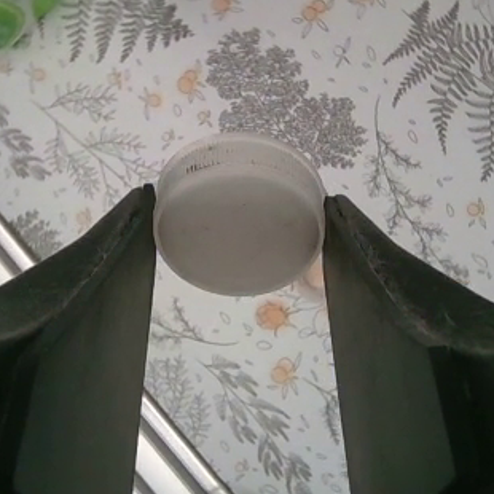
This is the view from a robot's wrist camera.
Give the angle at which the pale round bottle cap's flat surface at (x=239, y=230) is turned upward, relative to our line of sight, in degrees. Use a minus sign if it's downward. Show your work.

Normal (right, down, forward): (-0.02, 0.64, -0.77)
Result: -38

